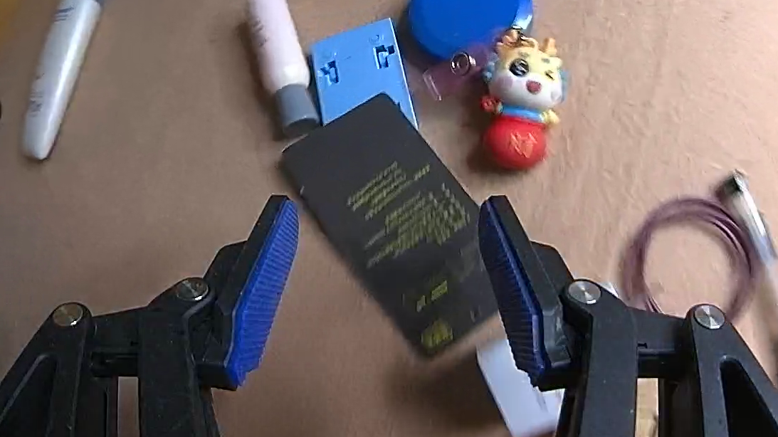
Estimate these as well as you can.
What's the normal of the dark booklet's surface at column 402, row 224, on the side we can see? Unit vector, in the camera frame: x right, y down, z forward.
x=-0.25, y=-0.04, z=-0.97
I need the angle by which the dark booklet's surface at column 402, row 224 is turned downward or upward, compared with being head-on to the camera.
1° up.
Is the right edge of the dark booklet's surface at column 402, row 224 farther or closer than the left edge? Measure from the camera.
Closer.
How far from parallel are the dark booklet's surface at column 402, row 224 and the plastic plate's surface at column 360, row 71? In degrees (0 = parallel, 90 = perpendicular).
1°.
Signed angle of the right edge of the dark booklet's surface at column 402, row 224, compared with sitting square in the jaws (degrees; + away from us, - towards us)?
-15
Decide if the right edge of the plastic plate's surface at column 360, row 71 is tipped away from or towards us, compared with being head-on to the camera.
Towards.
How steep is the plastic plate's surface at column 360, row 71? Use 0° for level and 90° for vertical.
3°.
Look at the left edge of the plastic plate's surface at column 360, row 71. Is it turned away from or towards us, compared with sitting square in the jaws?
Away.
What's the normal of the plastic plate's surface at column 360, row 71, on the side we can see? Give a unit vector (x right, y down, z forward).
x=-0.25, y=-0.06, z=-0.97
